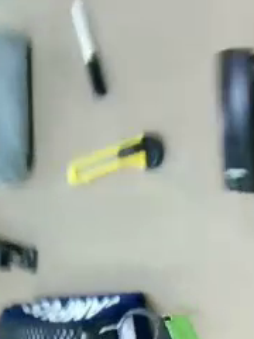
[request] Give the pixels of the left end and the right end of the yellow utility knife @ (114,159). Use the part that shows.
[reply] (66,174) and (163,145)
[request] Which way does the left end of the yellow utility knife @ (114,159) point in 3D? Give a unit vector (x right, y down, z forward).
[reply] [-0.65, 0.17, 0.74]
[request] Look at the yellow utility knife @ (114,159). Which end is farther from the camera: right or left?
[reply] left
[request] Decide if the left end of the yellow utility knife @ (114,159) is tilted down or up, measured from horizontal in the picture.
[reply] down
